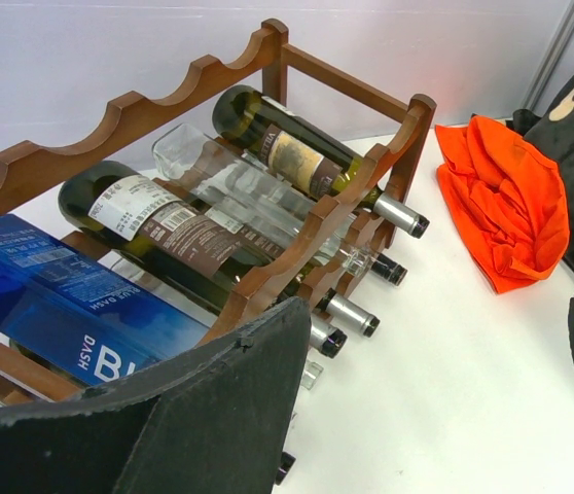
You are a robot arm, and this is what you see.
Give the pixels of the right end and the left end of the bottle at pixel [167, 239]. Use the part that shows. [246, 291] and [71, 176]
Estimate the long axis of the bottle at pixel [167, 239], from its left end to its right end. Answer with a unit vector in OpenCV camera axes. [0.80, 0.56, -0.24]
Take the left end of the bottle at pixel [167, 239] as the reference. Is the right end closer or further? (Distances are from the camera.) closer
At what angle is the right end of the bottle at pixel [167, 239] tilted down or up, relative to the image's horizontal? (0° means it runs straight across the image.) down by 33 degrees
